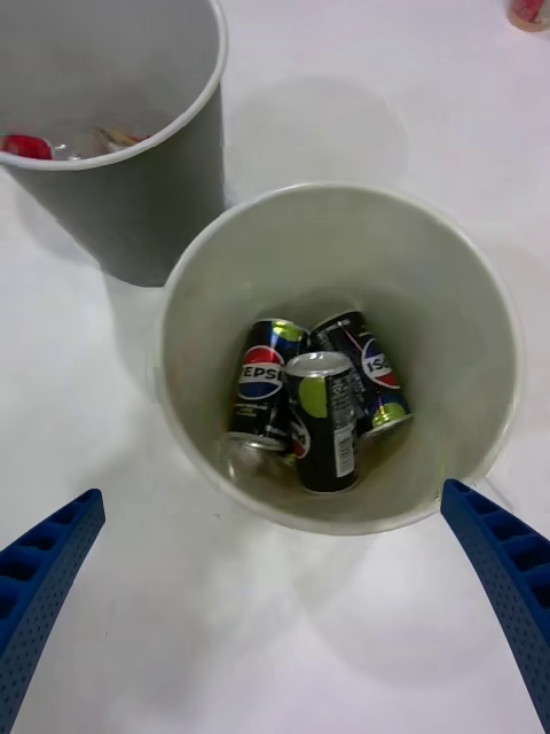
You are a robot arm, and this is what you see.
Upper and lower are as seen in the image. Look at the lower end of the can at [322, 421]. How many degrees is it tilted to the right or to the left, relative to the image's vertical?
To the right by 4 degrees

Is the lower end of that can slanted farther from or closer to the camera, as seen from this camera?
Farther from the camera

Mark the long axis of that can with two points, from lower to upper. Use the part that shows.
[327, 492] and [317, 352]

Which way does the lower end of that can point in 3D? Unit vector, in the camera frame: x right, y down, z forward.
x=0.08, y=0.99, z=0.12

